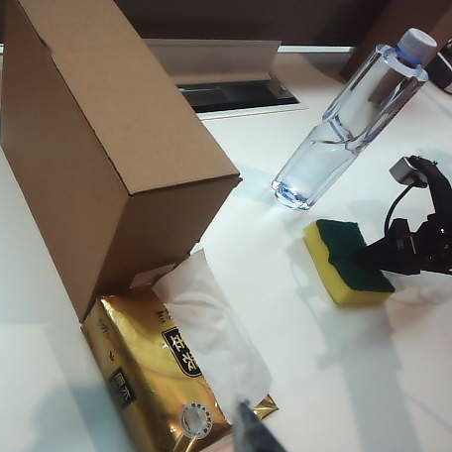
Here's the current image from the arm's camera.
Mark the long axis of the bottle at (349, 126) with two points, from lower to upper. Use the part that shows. (282, 203) and (428, 34)
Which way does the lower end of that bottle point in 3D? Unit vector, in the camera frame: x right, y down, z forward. [-0.44, 0.59, 0.68]
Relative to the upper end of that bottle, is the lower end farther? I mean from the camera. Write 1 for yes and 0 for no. 1
